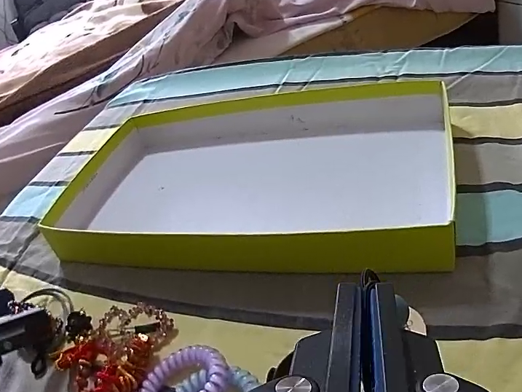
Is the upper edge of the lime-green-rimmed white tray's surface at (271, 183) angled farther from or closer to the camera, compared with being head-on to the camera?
farther
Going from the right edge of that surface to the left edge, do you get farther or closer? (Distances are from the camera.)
farther
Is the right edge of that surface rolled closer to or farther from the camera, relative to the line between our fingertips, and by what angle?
closer by 9°
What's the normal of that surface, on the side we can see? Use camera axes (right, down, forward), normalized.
x=-0.29, y=-0.75, z=-0.60
